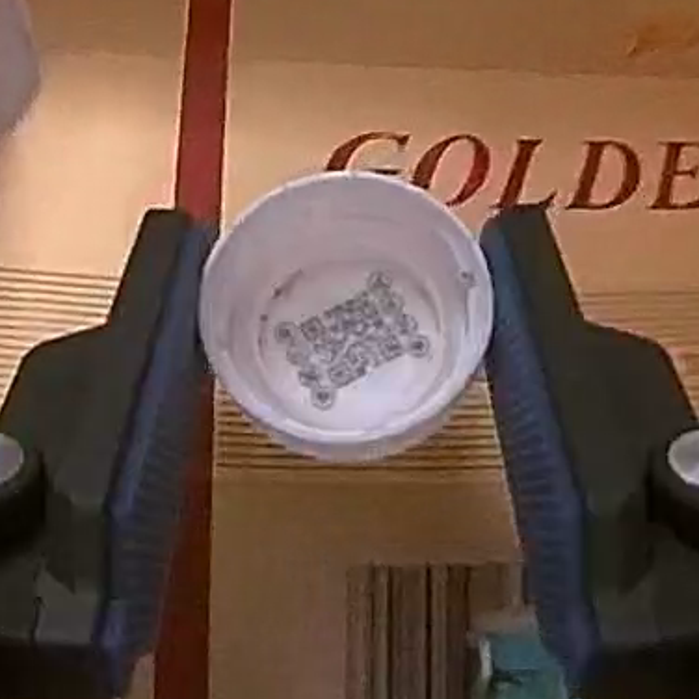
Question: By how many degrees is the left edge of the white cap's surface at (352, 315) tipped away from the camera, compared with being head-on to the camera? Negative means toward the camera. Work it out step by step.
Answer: Normal (right, down, forward): x=0.00, y=-0.01, z=-1.00
Result: 0

